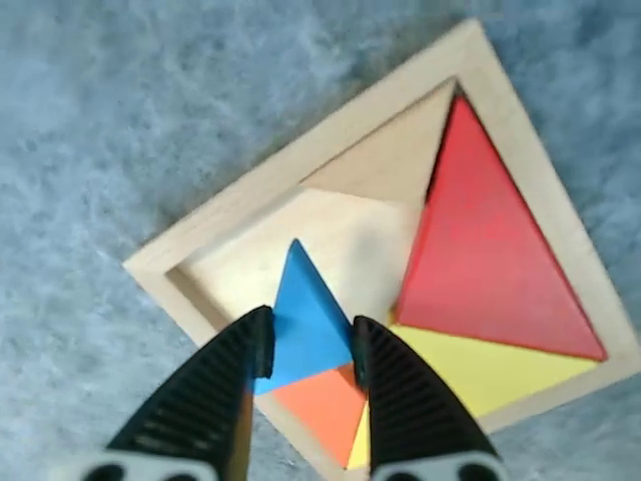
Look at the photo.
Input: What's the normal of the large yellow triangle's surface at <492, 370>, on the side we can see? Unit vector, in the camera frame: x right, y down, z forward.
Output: x=-0.05, y=0.44, z=-0.90
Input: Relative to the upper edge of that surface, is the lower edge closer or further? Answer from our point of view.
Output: further
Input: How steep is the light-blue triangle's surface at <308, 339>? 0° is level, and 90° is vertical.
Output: 14°
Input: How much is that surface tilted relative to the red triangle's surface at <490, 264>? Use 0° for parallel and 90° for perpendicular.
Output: 14°
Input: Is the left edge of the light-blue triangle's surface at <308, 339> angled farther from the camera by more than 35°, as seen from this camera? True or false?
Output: false
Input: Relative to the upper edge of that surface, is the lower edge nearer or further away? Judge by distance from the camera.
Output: further away
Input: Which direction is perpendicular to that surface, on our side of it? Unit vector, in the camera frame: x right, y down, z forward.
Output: x=-0.25, y=0.30, z=-0.92
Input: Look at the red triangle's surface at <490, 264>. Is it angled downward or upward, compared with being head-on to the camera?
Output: downward
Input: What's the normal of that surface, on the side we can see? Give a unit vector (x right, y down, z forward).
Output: x=-0.04, y=0.43, z=-0.90
